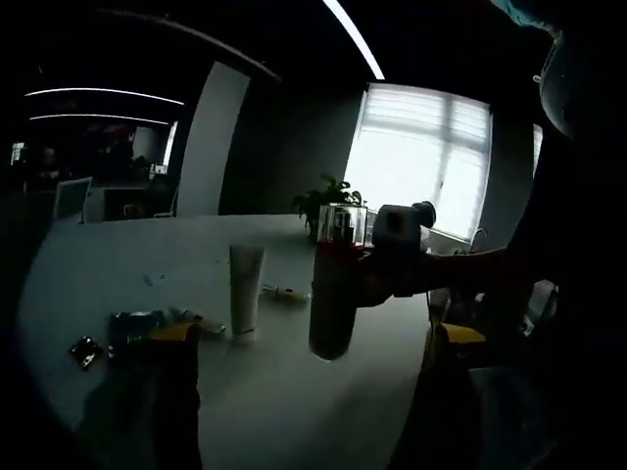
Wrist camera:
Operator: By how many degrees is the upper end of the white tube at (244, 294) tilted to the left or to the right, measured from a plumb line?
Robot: 1° to the left
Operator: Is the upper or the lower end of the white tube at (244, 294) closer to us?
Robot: the upper end
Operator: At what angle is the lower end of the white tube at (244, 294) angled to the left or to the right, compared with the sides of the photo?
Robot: 3° to the left
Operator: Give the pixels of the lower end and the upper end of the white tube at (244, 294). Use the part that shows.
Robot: (242, 344) and (248, 244)
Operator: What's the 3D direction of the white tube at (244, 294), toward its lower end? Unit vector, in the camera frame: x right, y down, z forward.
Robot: x=-0.20, y=0.96, z=0.21
